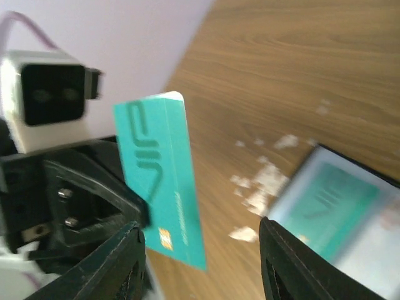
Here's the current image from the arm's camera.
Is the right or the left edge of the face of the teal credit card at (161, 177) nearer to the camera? Right.
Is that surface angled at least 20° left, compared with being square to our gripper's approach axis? Yes.
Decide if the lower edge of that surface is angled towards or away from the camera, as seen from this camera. Away.
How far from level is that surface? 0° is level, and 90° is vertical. 36°.
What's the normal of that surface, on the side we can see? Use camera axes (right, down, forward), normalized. [-0.60, 0.21, -0.77]
